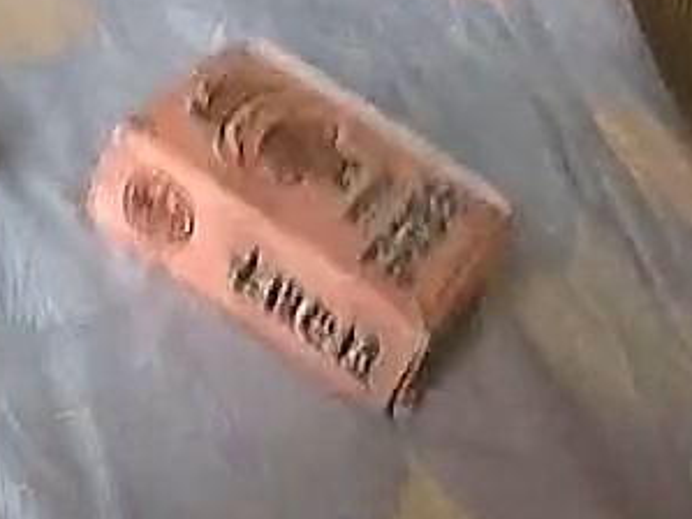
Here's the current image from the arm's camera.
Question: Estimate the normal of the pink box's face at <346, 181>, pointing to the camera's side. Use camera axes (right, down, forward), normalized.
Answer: (0.40, -0.72, -0.56)

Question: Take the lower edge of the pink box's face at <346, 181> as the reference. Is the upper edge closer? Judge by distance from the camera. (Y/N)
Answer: N

